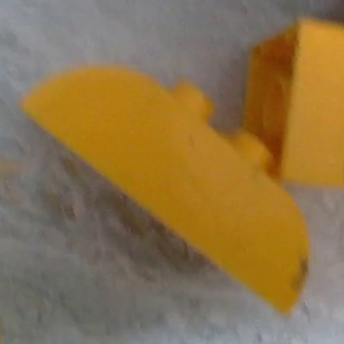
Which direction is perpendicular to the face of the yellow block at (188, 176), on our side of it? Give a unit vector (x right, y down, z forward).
(0.15, 0.08, -0.99)
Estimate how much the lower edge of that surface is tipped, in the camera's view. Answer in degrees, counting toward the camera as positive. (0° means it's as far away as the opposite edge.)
-5
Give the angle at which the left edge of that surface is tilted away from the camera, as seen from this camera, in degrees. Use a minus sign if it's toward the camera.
-10
